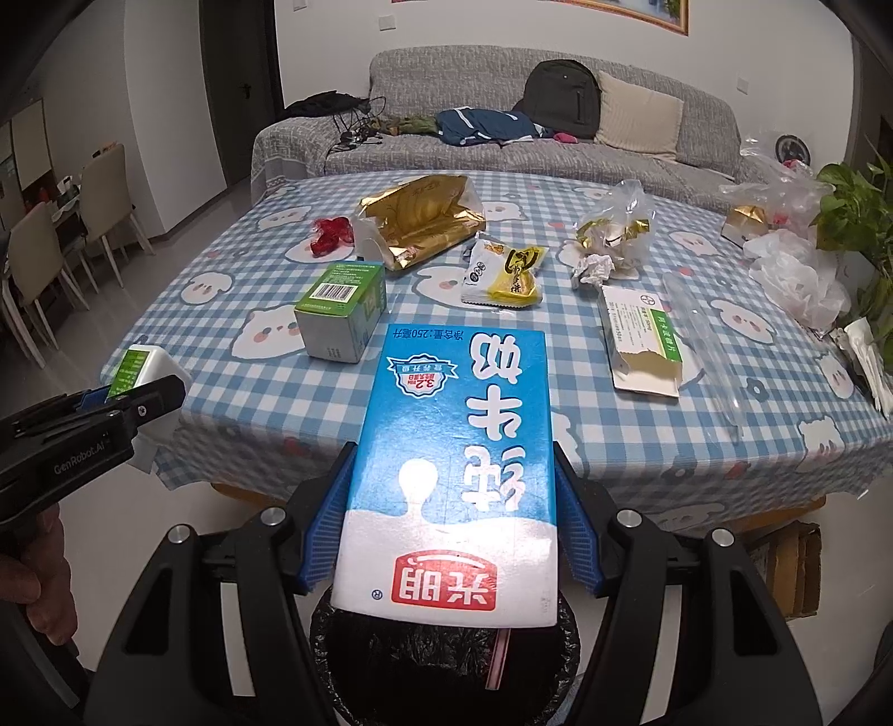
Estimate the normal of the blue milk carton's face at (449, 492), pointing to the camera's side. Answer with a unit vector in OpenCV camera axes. [-0.03, -0.62, -0.78]
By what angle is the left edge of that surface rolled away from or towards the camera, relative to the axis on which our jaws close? away from the camera by 1°
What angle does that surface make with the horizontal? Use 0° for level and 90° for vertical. 4°
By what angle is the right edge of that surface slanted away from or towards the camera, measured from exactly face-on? towards the camera by 2°
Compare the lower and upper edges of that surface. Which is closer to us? the lower edge
